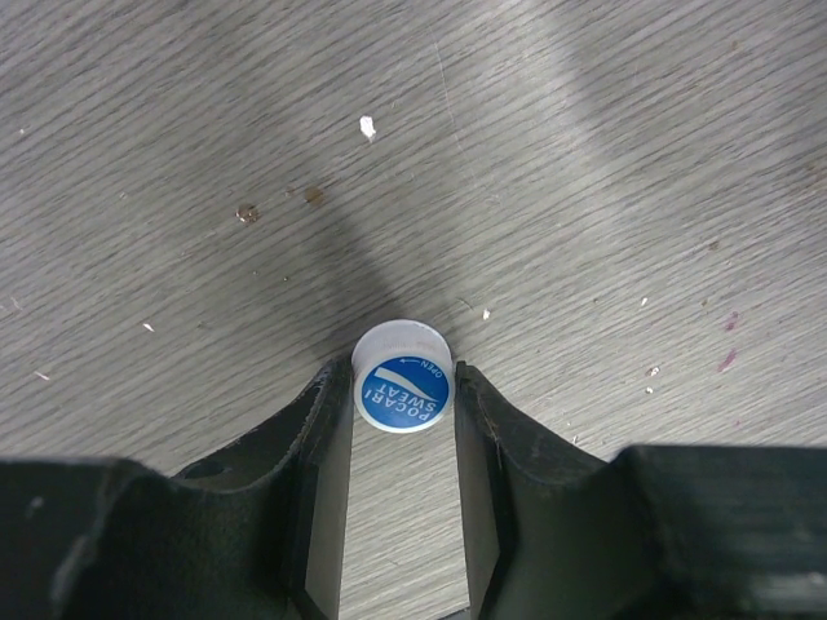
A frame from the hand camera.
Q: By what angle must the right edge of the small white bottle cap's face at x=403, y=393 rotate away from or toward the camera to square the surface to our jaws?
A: Turn it toward the camera by 3 deg.
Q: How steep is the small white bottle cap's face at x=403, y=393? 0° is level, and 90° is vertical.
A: 6 deg.
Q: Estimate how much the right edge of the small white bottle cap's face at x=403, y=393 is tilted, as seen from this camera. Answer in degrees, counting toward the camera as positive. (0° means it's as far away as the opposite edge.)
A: -4
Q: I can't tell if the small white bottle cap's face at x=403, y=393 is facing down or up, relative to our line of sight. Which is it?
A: Down.
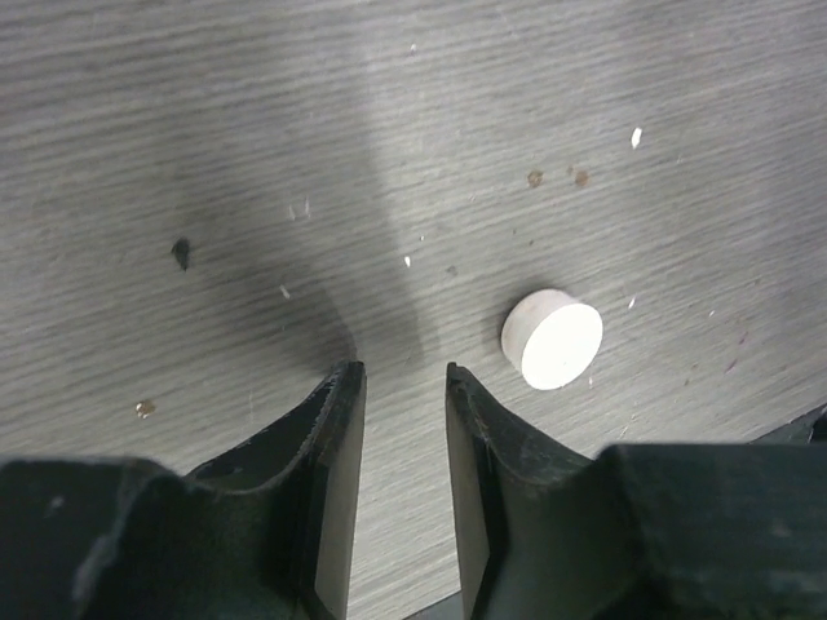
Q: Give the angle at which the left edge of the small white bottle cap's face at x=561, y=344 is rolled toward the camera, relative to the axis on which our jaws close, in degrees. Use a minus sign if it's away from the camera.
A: 23
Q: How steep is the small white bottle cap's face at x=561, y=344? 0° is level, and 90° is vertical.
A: 3 deg.
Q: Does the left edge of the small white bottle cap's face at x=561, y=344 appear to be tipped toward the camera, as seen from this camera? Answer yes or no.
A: Yes.
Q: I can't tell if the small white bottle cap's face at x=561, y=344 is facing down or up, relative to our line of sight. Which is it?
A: Down.
